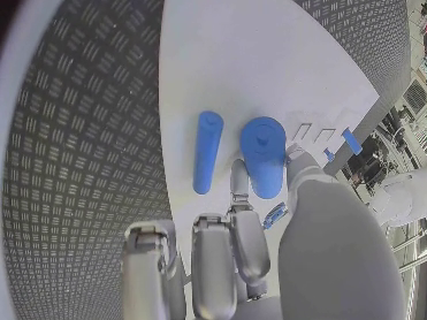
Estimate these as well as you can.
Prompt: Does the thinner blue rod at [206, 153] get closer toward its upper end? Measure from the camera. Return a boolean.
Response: true

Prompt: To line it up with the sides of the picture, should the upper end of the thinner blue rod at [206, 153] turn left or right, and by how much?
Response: turn it 7° left

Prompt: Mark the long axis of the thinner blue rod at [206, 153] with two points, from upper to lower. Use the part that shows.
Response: [212, 111] and [201, 194]

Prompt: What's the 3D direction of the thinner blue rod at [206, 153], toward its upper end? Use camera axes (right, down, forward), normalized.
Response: [0.14, -0.72, -0.68]

